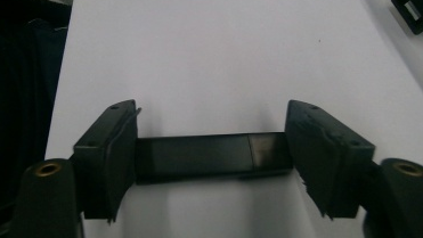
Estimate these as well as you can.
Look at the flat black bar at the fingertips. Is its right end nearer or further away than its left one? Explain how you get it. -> Ends: right <291, 153>; left <136, 161>
Axis, left to right (right, down, forward): [0.99, -0.05, 0.16]
Result: Further away.
